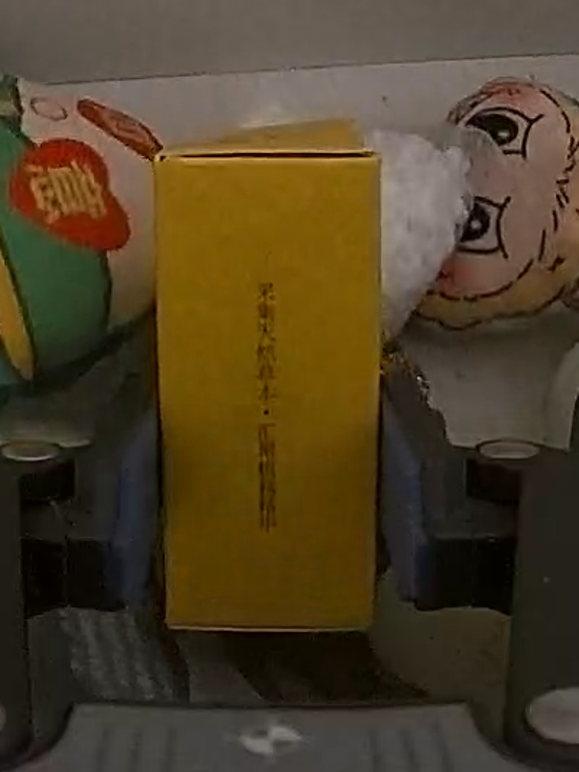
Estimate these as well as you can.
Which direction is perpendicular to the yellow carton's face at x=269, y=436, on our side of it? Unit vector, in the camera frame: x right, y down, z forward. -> x=-0.07, y=0.12, z=-0.99
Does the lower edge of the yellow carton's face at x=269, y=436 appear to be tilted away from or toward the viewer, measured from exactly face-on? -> away
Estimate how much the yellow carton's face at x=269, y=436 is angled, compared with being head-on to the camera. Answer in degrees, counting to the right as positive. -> -5
